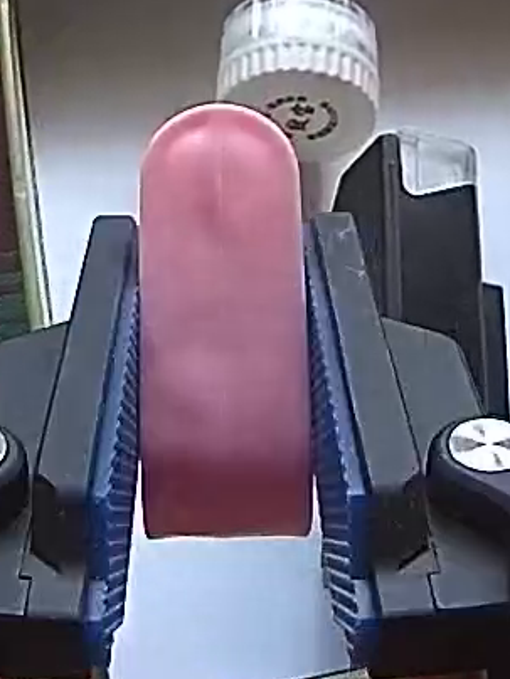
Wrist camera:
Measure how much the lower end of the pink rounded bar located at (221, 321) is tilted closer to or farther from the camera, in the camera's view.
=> closer to the camera by 12°
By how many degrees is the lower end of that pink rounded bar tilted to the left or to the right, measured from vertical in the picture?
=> to the right by 2°
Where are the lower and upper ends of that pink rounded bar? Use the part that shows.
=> (228, 536) and (214, 105)
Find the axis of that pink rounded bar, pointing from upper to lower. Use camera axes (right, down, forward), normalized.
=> (0.04, 0.98, -0.18)
